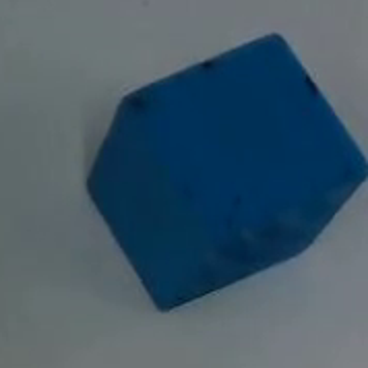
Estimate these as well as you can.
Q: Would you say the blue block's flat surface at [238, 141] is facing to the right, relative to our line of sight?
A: Yep.
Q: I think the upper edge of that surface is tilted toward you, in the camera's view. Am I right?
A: Nope.
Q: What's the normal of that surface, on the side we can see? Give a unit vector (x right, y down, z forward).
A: x=0.24, y=-0.49, z=-0.84
